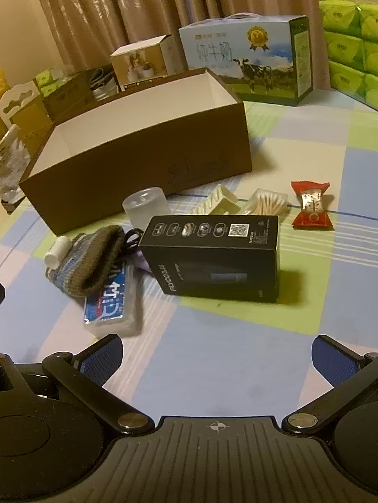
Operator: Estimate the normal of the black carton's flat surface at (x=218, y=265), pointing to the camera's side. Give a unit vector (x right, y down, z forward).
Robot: x=-0.27, y=0.72, z=-0.65
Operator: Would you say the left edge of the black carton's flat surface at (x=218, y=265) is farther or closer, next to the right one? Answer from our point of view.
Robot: farther
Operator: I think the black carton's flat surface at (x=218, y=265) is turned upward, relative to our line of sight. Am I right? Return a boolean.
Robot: false
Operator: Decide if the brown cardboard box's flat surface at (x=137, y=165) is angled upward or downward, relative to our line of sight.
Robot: downward
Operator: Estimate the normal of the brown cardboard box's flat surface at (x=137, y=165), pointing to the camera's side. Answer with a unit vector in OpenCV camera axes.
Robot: x=0.16, y=0.73, z=-0.67
